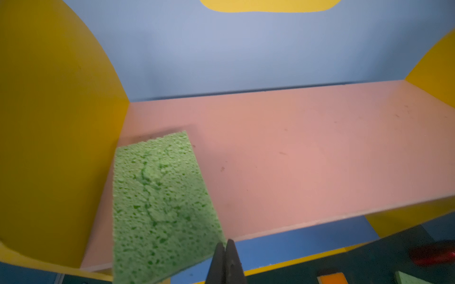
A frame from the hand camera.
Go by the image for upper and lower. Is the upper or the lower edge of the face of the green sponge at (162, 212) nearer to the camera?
the lower edge
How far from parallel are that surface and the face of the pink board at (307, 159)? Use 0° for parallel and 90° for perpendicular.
1 degree
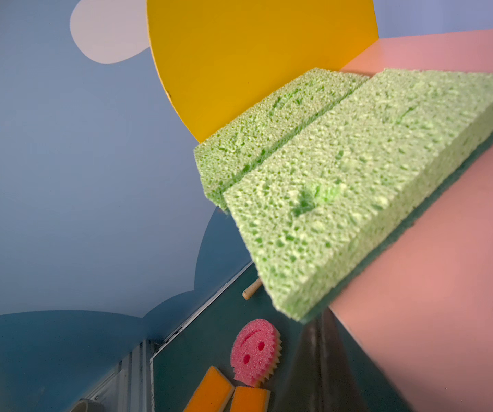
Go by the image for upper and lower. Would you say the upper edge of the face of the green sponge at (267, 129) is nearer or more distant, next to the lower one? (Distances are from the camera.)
more distant
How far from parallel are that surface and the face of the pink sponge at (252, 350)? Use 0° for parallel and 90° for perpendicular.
2 degrees
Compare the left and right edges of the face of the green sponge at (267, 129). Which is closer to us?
the right edge
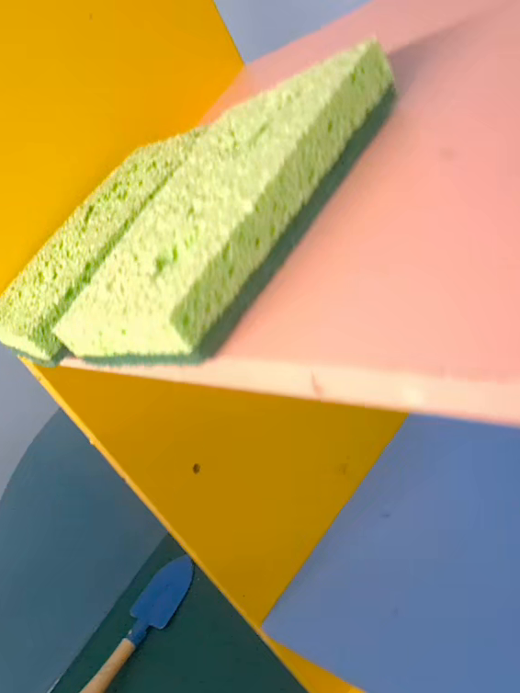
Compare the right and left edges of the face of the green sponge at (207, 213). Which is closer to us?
the right edge
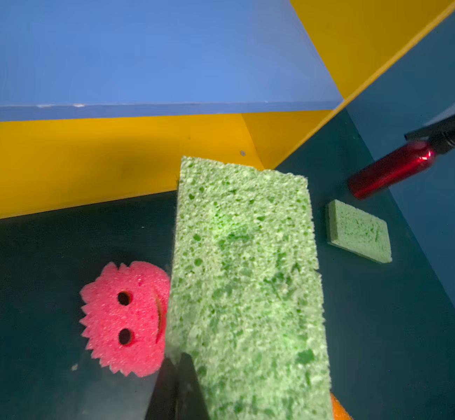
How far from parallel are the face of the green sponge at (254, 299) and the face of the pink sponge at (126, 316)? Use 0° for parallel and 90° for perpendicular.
15 degrees
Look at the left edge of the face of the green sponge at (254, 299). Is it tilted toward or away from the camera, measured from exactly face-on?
toward the camera
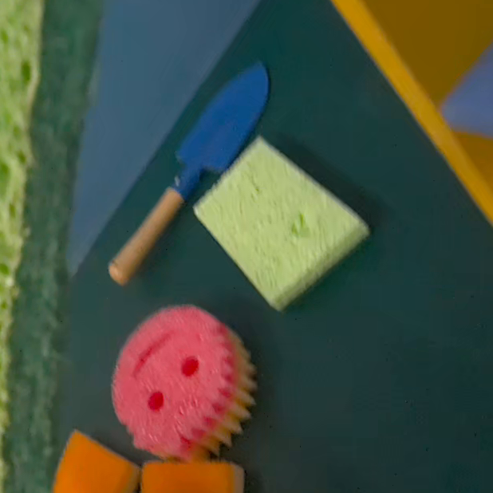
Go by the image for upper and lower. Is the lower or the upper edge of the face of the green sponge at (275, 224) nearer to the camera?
the lower edge
